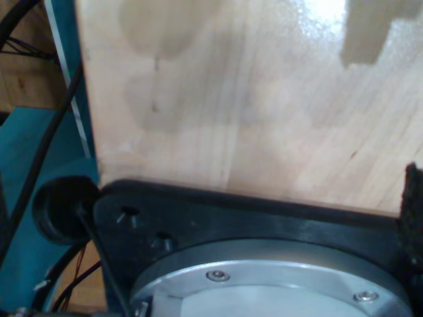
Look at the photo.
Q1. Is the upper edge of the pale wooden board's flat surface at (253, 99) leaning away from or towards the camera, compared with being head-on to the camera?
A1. towards the camera

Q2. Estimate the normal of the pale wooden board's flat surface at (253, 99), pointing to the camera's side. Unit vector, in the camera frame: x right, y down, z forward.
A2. x=-0.09, y=0.68, z=-0.73

